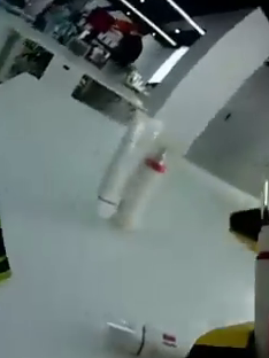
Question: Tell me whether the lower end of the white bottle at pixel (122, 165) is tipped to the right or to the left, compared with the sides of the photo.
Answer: left

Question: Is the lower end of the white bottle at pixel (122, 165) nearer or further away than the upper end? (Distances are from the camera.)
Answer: further away

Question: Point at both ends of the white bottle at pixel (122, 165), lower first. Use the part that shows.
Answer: (100, 216) and (150, 116)

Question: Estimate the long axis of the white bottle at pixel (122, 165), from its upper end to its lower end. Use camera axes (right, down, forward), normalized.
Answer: x=-0.45, y=0.84, z=0.31

